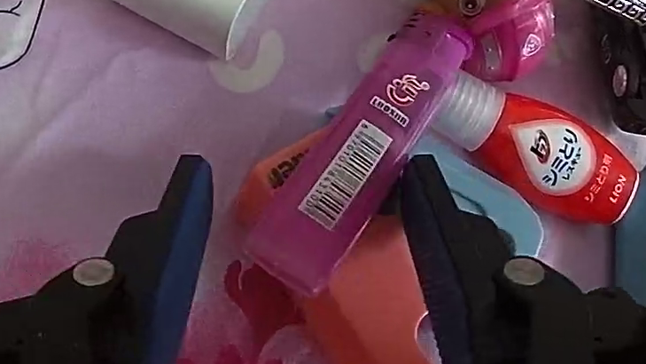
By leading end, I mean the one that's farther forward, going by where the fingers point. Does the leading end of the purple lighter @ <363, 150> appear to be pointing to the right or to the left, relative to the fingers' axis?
Right.
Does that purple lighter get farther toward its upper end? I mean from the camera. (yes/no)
Yes.
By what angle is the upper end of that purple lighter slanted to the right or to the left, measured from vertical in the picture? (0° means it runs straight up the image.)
35° right.
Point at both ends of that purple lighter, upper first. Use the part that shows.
<449, 20> and <272, 275>
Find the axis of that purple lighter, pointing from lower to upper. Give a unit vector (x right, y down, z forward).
(0.57, -0.79, 0.24)
